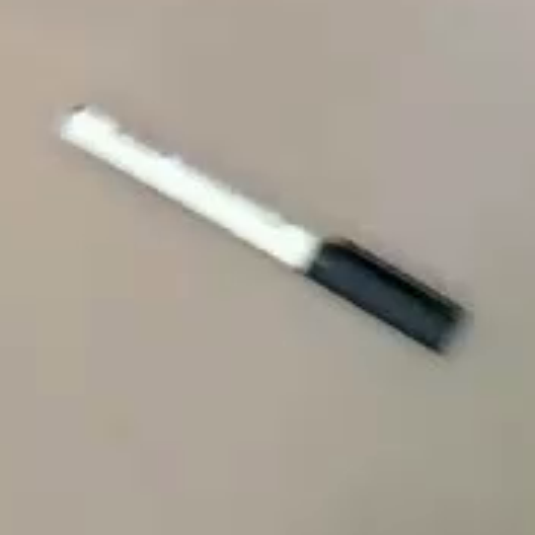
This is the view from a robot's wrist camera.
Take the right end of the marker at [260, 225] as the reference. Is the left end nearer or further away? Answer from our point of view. Further away.
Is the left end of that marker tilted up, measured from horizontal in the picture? Yes.
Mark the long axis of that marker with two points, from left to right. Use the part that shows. [61, 123] and [456, 332]
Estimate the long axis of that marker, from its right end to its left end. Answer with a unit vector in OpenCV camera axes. [-0.86, -0.47, 0.22]
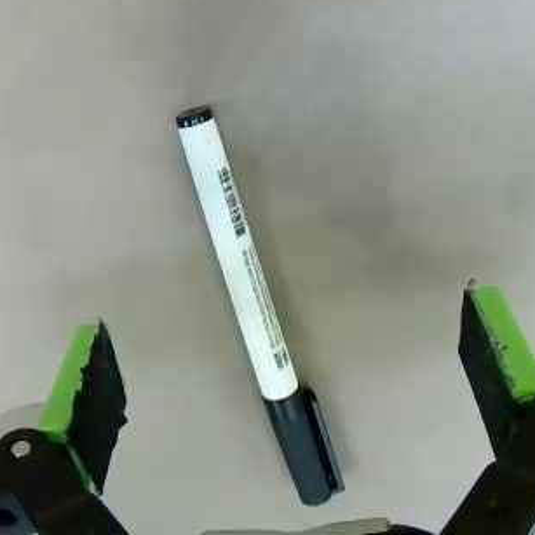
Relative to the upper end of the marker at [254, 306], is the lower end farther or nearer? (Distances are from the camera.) Farther.
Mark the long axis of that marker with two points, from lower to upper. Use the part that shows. [322, 502] and [190, 109]
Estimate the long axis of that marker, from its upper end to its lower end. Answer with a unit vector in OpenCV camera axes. [0.28, 0.89, 0.36]
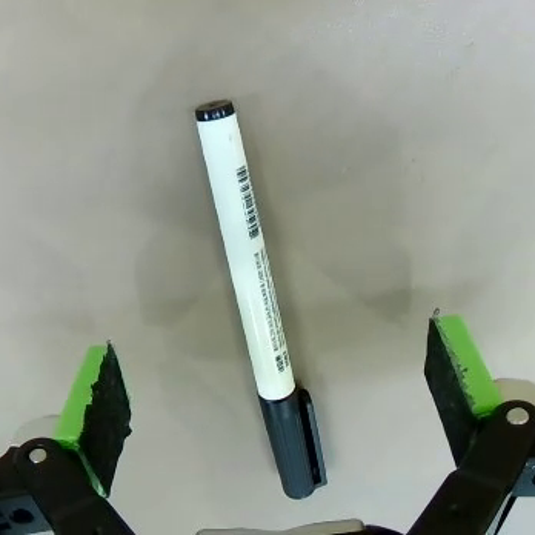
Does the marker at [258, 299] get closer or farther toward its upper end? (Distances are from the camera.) Closer.
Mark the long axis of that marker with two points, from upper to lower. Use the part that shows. [209, 102] and [307, 496]
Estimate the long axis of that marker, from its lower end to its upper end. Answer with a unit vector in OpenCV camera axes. [-0.21, -0.88, -0.42]
